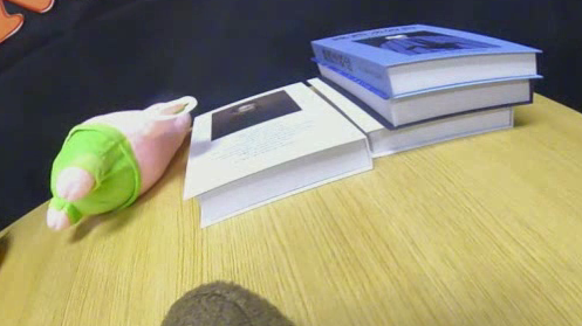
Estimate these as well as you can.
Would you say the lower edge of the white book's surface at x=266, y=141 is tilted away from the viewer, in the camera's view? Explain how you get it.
Normal (right, down, forward): (-0.31, -0.84, -0.45)
Result: No
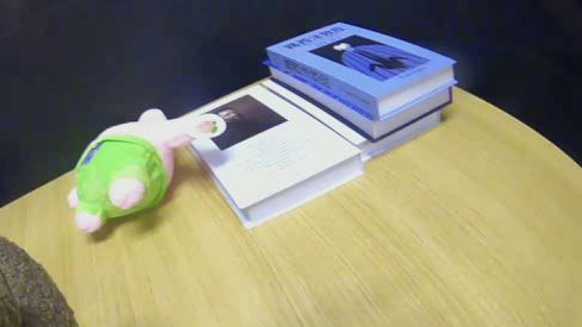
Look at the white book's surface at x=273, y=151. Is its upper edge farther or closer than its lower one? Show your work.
Normal (right, down, forward): (-0.19, -0.77, -0.61)
Result: Farther
